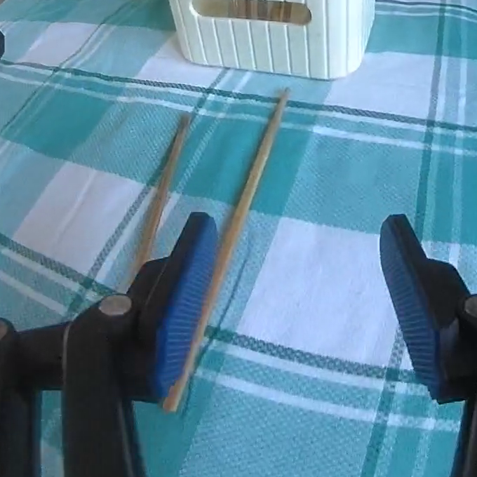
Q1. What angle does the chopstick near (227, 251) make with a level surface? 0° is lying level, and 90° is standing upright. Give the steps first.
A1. Ends: upper (285, 88); lower (172, 413)
Axis, lower to upper (right, down, forward): [0.29, -0.85, 0.44]
Up: [-0.17, -0.51, -0.84]
Result: 1°

